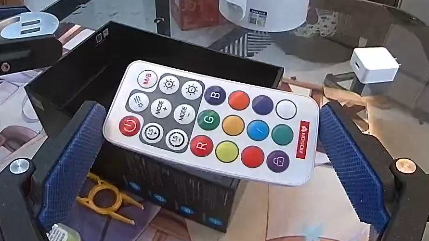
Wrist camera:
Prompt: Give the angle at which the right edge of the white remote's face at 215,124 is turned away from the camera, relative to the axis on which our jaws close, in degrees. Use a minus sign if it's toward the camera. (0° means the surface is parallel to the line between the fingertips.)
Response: -1

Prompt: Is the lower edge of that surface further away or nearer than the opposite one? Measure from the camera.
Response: Nearer

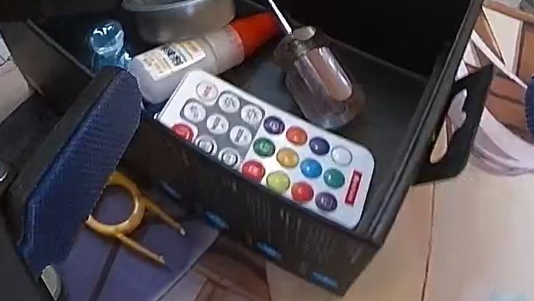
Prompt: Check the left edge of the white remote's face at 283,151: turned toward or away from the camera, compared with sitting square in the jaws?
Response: Toward the camera

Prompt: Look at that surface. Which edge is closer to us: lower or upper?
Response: The lower edge

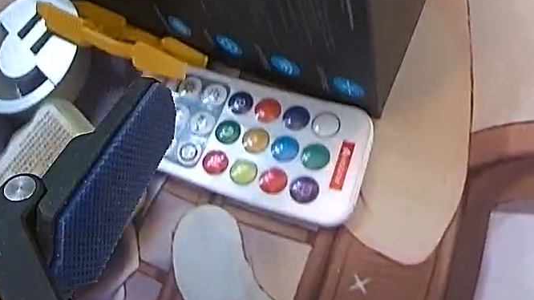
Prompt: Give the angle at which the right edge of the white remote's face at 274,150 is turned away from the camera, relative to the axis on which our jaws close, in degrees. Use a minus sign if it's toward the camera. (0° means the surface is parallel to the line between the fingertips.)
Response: -3

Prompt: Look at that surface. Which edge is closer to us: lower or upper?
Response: The lower edge

